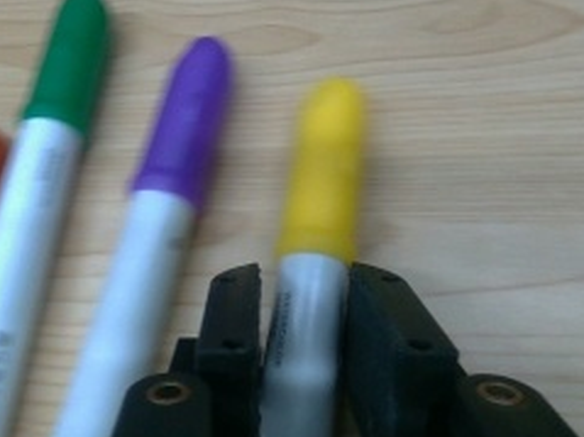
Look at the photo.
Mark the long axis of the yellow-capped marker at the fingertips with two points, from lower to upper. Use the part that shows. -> column 314, row 259 and column 338, row 78
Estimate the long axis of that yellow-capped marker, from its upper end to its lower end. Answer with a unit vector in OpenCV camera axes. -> (-0.13, 0.88, -0.46)
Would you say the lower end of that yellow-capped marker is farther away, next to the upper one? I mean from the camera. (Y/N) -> N
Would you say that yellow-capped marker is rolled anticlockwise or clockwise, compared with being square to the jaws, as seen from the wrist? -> Clockwise.
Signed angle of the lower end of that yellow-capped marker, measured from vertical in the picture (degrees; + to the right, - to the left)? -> -8
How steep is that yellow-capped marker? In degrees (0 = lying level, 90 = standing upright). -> 0°.
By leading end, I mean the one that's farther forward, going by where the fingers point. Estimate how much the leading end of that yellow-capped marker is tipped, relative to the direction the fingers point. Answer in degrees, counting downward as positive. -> -52
